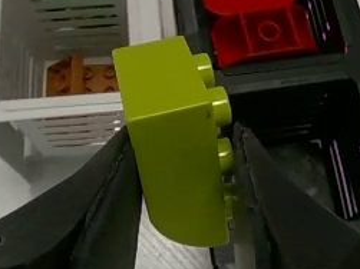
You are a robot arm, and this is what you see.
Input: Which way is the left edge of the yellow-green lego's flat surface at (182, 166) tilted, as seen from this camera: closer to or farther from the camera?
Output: Closer to the camera.
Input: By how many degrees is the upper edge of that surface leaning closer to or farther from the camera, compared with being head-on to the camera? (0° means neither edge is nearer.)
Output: Closer to the camera by 43 degrees.
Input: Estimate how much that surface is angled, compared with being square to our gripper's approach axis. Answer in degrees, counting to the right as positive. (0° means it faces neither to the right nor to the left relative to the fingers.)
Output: 12
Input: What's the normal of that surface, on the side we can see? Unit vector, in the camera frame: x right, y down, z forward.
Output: (0.16, 0.63, -0.76)
